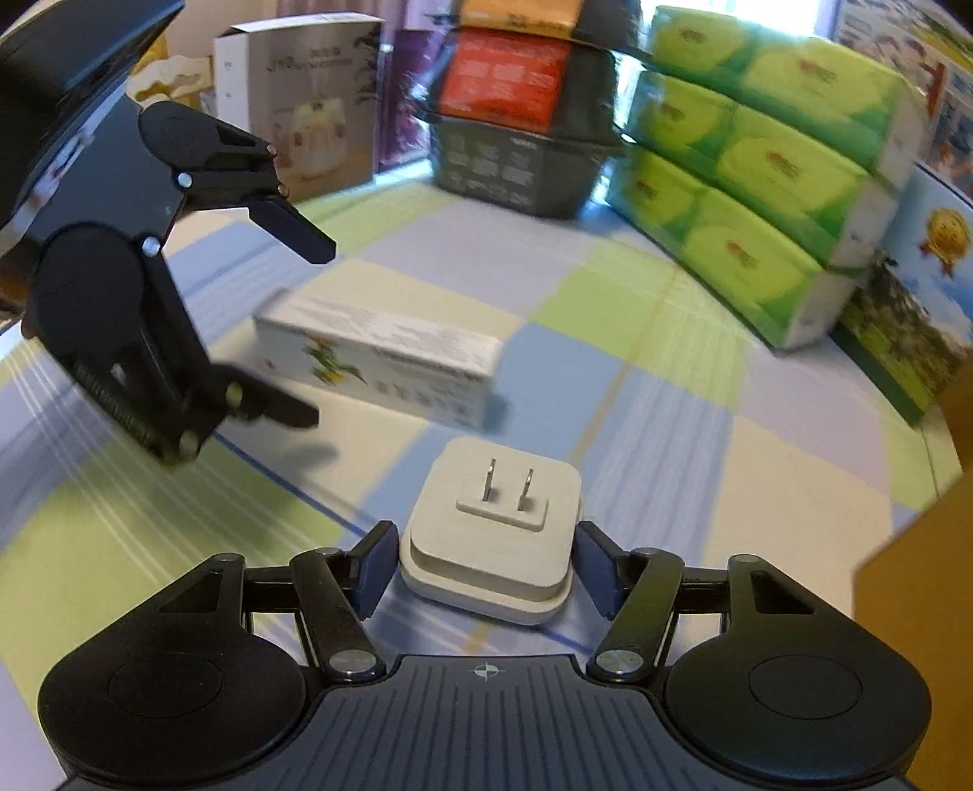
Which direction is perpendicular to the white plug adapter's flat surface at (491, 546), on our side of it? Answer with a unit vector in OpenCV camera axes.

x=0.07, y=-0.70, z=-0.71

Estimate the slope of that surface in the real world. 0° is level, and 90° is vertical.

3 deg.

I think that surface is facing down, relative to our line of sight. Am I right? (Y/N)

N

